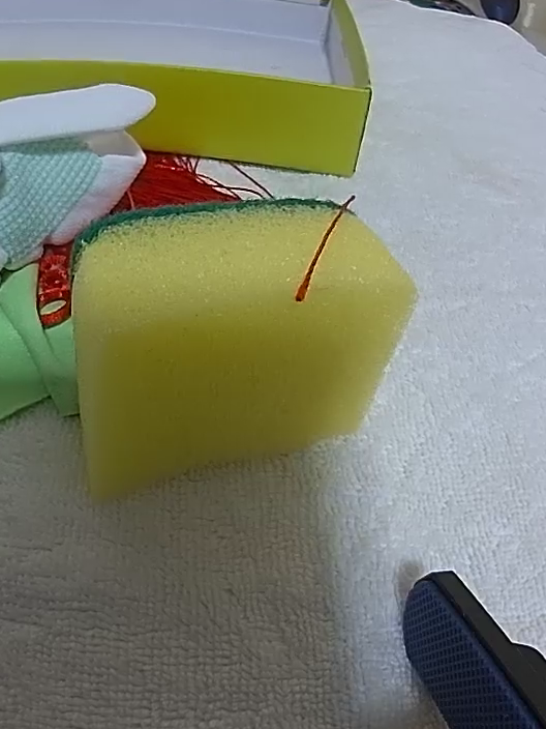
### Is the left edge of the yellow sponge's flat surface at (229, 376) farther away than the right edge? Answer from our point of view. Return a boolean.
false

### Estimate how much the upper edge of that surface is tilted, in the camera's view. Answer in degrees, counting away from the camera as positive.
-50

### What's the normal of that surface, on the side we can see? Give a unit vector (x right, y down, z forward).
[0.31, 0.72, -0.61]

